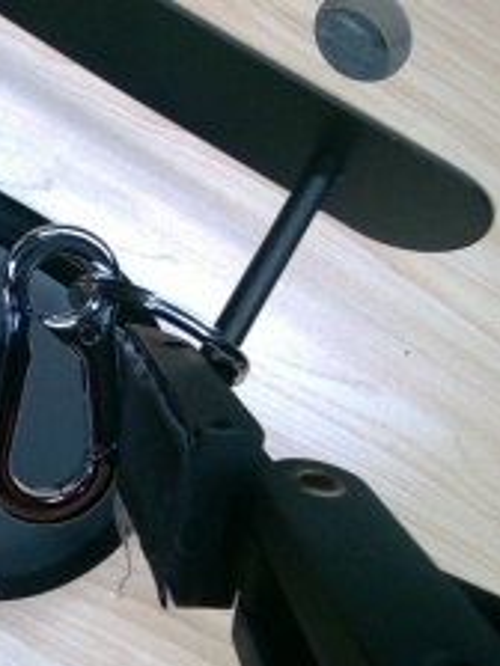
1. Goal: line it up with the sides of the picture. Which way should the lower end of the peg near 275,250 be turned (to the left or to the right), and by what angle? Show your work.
Ends: lower 224,338; upper 332,154
Result: Turn it to the right by 30 degrees.
